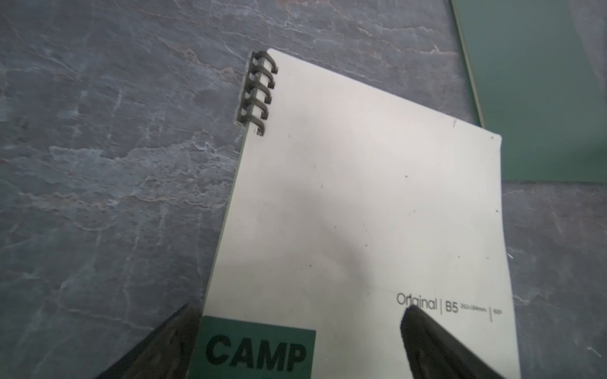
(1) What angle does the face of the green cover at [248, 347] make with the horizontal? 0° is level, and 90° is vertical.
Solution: 5 degrees.
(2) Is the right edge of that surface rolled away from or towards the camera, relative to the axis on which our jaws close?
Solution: Away from the camera.
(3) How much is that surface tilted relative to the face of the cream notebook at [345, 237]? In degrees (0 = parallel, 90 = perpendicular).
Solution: 4 degrees.
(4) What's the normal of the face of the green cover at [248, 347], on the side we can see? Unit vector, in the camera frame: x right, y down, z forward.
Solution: x=0.20, y=-0.29, z=-0.94
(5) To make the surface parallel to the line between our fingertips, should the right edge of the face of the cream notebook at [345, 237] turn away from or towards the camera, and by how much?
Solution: Turn it towards the camera by 15 degrees.
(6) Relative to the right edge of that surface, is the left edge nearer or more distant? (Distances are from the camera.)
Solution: Nearer.
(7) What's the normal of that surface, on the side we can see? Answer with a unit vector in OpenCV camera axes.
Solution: x=0.26, y=-0.23, z=-0.94
